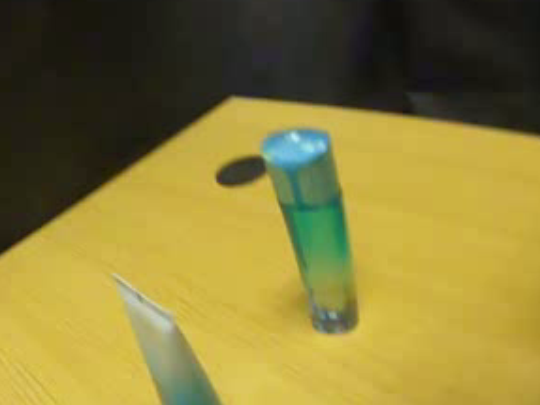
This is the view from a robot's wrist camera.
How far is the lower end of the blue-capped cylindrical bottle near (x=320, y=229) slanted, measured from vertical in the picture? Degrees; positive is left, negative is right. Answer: -13
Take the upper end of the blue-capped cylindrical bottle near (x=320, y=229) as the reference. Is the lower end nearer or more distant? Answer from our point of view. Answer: More distant
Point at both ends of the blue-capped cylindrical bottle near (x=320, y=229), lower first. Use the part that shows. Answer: (x=338, y=332) and (x=293, y=128)
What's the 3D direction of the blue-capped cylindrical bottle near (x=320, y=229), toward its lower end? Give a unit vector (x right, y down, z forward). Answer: (0.21, 0.74, 0.63)
